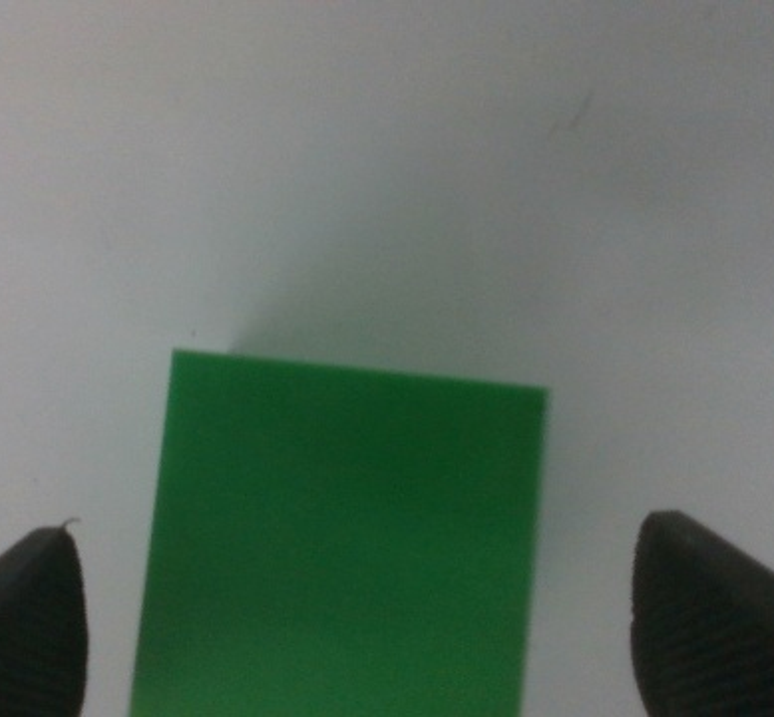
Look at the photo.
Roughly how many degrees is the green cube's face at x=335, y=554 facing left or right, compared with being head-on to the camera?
0°
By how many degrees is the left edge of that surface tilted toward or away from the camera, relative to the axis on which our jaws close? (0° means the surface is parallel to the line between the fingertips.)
0°
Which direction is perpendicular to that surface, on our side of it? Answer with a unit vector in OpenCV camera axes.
x=0.05, y=-0.09, z=-0.99
